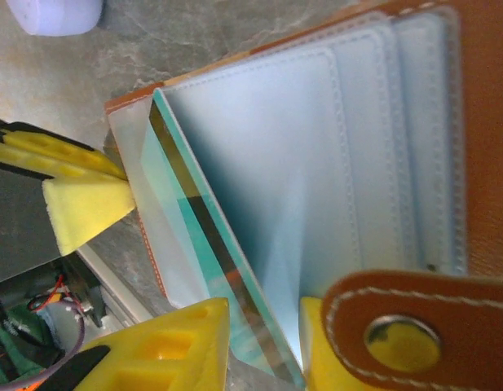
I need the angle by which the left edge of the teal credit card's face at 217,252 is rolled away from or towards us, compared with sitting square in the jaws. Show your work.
Normal (right, down, forward): (-0.76, 0.31, -0.57)
Line between the fingertips: (1.00, 0.00, -0.04)
Result: 47° away
